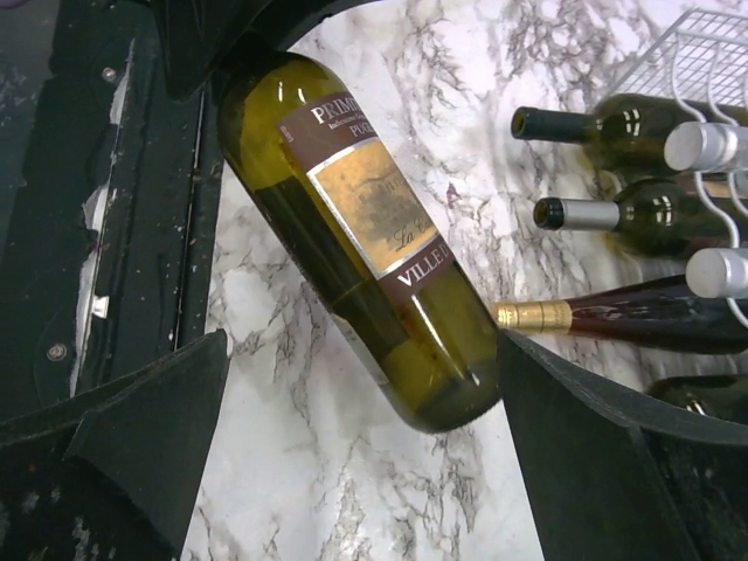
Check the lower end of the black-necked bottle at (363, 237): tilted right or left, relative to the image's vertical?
right

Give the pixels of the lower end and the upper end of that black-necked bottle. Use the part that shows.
(470, 420) and (245, 36)

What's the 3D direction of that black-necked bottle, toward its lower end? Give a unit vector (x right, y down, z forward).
(0.51, 0.86, 0.05)

